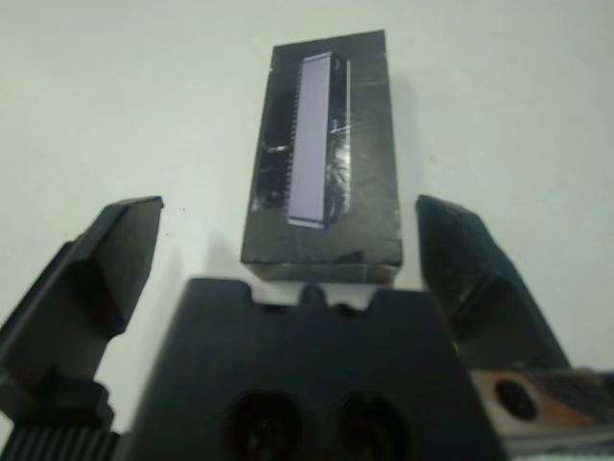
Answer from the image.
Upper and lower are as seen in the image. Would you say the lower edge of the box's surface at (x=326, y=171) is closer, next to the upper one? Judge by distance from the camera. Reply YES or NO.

YES

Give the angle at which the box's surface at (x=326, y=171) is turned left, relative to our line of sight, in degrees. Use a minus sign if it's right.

7

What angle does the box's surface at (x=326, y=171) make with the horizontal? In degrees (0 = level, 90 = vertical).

0 deg

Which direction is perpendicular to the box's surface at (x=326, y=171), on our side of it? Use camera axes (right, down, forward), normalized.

x=-0.15, y=-0.37, z=-0.92

